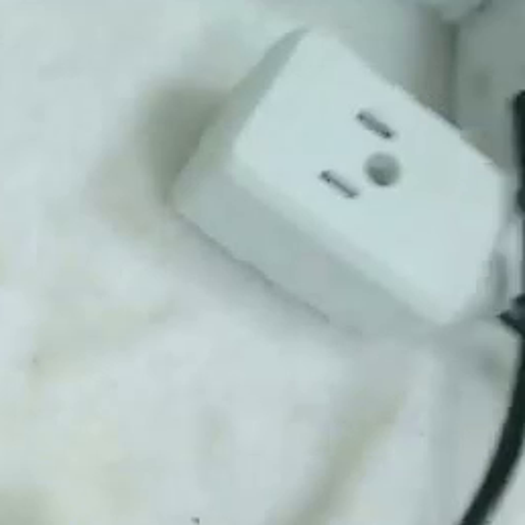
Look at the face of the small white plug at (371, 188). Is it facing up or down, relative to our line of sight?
up
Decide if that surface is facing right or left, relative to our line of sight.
right
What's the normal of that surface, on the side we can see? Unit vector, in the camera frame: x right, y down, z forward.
(0.49, -0.31, -0.81)
